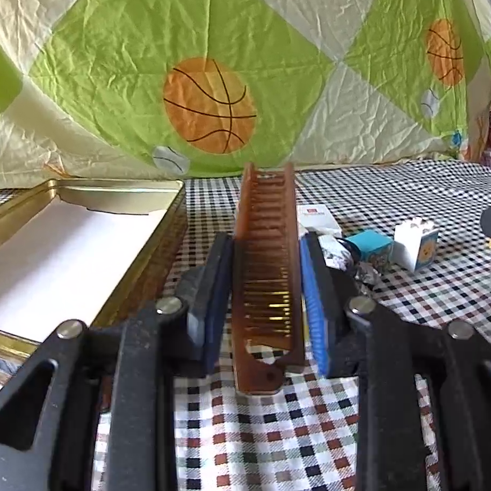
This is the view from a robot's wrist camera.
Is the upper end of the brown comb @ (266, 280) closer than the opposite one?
No

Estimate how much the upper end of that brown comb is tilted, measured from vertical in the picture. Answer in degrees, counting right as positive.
2

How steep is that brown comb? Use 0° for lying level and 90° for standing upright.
33°

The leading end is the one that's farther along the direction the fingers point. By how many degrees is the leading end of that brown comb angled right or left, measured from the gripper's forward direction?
2° right

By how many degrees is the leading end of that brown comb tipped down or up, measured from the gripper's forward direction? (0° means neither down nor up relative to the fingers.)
31° up

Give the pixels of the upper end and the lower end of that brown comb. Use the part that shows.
(269, 163) and (263, 396)

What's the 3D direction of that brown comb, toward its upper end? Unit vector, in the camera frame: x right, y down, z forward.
x=0.06, y=-0.87, z=0.48

